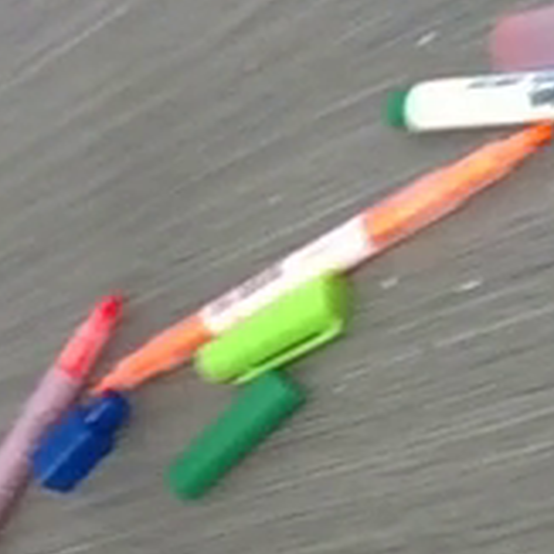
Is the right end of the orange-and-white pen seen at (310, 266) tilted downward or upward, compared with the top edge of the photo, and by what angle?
30° up

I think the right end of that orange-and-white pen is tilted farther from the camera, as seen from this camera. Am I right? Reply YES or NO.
NO

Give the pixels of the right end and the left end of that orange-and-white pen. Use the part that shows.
(552, 127) and (94, 390)

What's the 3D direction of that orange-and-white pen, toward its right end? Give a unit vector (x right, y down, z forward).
(0.79, -0.43, -0.44)

